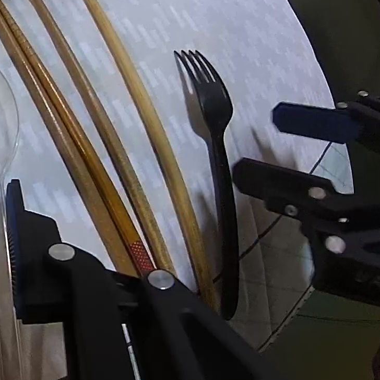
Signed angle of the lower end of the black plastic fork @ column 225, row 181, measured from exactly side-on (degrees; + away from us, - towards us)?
6

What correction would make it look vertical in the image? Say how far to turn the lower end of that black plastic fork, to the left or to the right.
Turn it 6 deg to the left

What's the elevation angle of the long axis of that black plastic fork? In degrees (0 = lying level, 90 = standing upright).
3 deg

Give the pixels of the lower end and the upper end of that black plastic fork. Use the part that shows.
column 225, row 320 and column 196, row 45

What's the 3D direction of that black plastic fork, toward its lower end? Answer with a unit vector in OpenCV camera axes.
(0.14, 0.99, 0.09)

